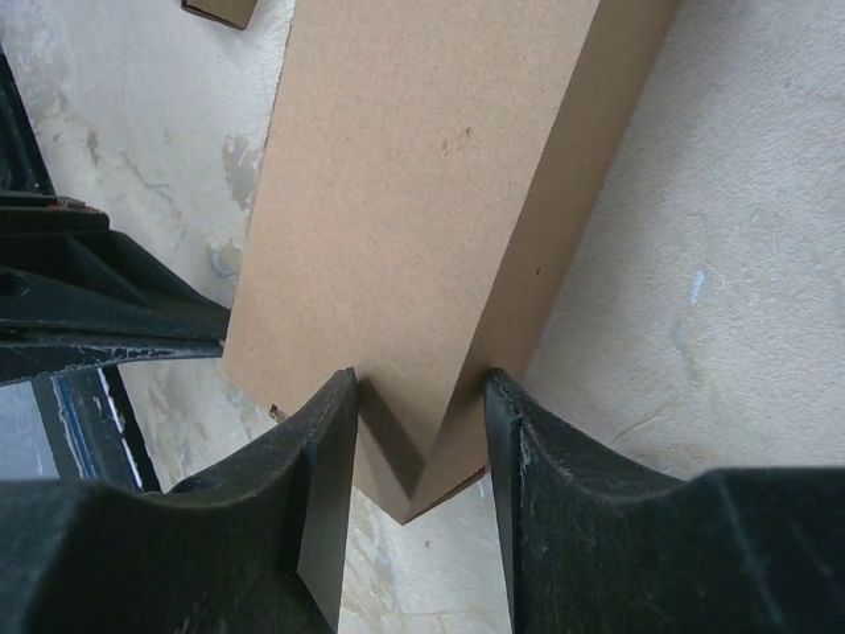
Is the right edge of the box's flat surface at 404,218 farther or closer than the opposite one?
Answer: Closer.
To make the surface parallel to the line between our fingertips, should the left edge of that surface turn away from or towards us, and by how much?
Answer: Turn it 34° towards us.
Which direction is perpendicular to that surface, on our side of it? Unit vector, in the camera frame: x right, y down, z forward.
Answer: [-0.58, 0.08, -0.81]
